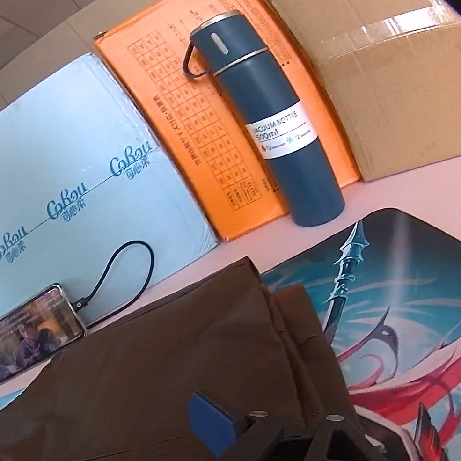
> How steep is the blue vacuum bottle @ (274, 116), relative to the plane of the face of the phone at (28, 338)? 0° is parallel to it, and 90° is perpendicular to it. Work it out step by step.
Ends: upper (207, 19); lower (324, 223)
Axis, lower to upper (right, down, forward): x=-0.45, y=-0.84, z=-0.31
Other normal: x=0.13, y=-0.07, z=-0.99
Result: 18°.
